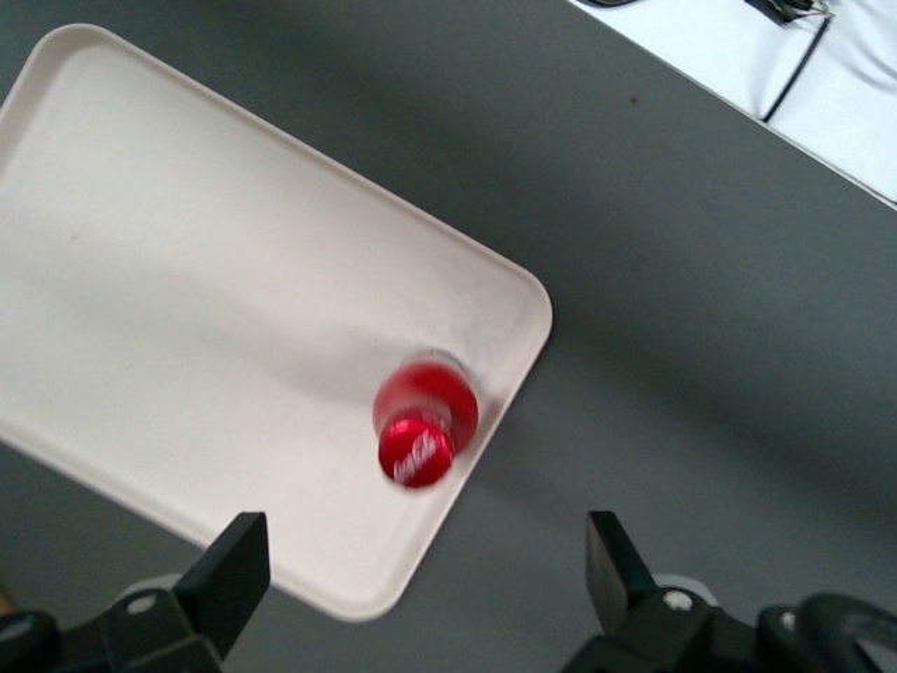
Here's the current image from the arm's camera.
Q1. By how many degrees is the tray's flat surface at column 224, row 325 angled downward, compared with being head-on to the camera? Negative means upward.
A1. 2

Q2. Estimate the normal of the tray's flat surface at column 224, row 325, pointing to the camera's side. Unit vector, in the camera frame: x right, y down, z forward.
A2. x=0.04, y=0.04, z=-1.00

